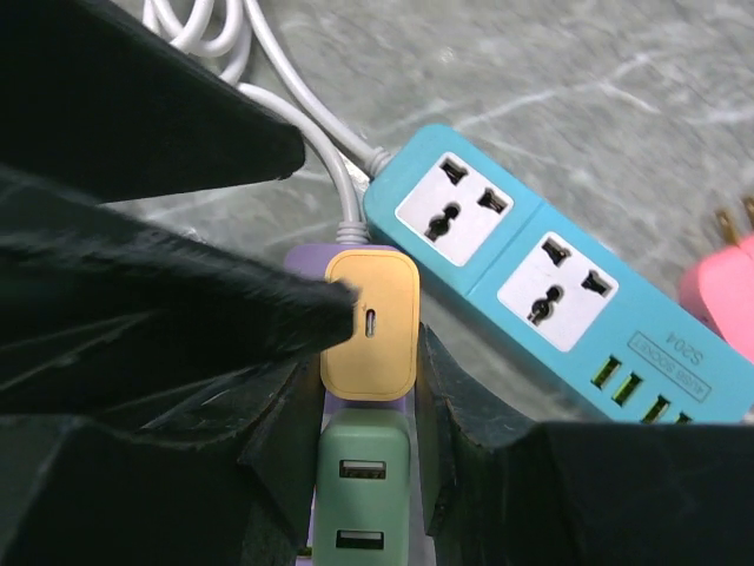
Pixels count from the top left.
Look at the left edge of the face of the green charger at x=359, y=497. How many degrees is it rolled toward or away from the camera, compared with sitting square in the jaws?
3° toward the camera

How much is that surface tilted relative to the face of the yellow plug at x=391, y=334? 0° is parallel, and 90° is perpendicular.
3°

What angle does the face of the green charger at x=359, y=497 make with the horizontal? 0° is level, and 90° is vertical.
5°

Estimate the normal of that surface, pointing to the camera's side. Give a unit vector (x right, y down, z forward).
[0.02, -0.08, -1.00]

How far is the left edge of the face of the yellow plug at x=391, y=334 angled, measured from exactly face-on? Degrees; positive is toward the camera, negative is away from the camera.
0

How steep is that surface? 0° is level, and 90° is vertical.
2°

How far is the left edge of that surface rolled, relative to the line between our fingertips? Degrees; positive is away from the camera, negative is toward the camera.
0

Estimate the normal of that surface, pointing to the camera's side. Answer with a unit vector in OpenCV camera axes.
[-0.03, -0.10, -0.99]

